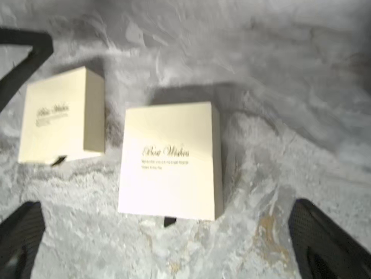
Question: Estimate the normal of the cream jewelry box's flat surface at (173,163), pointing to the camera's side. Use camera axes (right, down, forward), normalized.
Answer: (-0.30, -0.14, -0.95)

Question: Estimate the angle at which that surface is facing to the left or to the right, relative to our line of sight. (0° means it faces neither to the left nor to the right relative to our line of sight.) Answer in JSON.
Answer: {"direction": "left", "degrees": 20}

